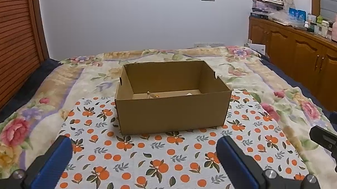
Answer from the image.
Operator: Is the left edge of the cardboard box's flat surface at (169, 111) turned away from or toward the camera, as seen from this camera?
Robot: toward
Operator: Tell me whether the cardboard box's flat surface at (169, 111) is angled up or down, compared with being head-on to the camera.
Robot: down
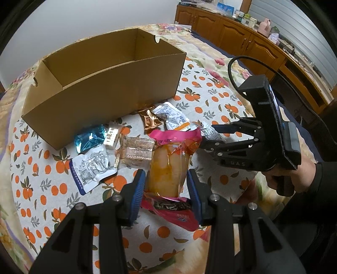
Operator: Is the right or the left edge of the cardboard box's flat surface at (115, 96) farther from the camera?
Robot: right
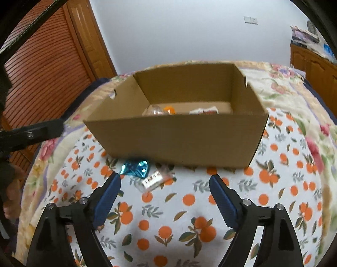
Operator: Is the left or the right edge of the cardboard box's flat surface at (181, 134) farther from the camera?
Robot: left
